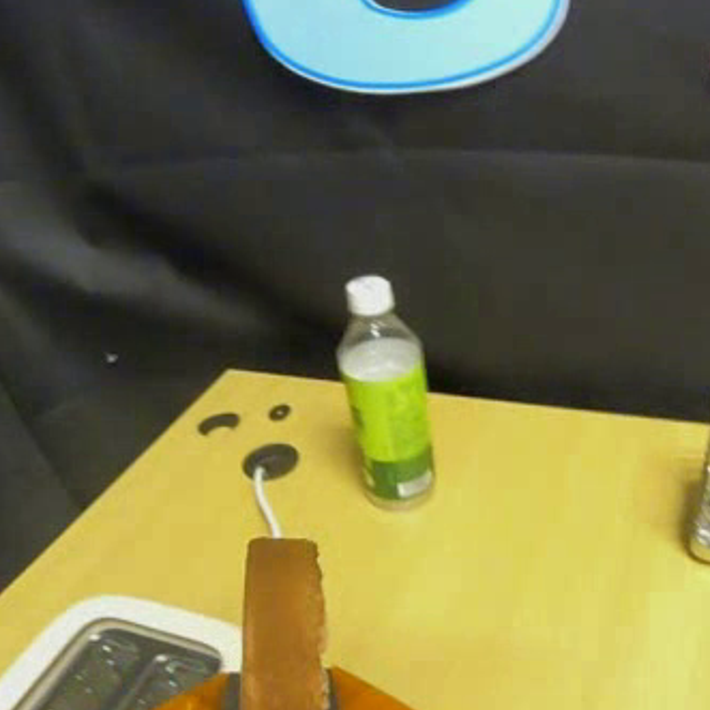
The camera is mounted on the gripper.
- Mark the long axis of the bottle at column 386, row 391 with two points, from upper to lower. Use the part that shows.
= column 367, row 275 and column 403, row 508
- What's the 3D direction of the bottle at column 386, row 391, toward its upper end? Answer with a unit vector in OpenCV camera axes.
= [-0.14, -0.94, -0.31]
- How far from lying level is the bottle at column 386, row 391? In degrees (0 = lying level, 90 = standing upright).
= 78 degrees
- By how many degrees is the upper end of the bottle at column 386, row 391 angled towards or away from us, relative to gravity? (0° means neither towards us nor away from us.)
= 11 degrees away
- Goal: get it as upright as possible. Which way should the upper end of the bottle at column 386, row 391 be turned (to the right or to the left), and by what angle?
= turn it 2 degrees left
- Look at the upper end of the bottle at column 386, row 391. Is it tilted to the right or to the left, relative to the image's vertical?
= left
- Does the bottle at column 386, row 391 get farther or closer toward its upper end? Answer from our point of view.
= closer
